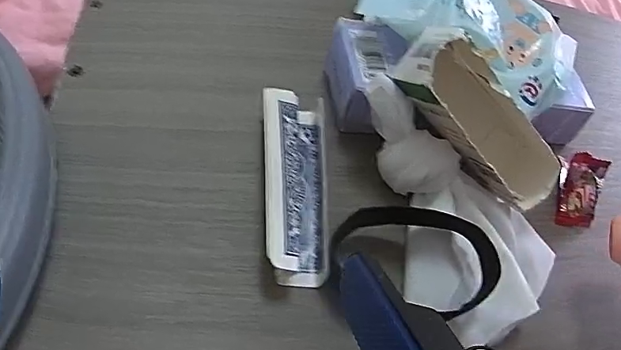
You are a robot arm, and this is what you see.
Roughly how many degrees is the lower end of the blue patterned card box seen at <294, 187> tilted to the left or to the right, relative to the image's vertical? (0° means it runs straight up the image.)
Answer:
right by 3 degrees
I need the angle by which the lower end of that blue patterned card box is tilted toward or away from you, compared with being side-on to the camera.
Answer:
toward by 32 degrees
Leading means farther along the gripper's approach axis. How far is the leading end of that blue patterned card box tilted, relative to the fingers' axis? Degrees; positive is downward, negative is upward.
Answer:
-39
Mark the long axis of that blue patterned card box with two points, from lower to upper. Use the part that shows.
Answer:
<297, 289> and <287, 86>
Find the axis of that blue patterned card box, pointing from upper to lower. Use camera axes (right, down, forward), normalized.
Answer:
(0.07, 0.84, -0.53)
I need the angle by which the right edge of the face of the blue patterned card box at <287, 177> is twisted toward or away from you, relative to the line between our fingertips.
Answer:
away by 6 degrees
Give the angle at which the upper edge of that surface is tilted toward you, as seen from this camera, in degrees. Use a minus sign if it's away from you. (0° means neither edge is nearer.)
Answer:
-35
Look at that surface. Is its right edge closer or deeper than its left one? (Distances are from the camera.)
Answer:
deeper
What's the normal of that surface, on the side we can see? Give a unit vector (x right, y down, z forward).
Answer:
(0.34, -0.55, -0.77)
